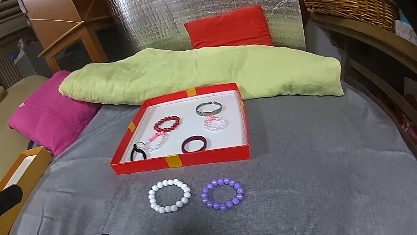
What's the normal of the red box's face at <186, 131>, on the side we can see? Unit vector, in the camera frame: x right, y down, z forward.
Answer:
[-0.22, -0.84, -0.50]
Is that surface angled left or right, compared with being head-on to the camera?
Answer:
Left.
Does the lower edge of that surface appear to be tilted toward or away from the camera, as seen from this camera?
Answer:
Toward the camera.
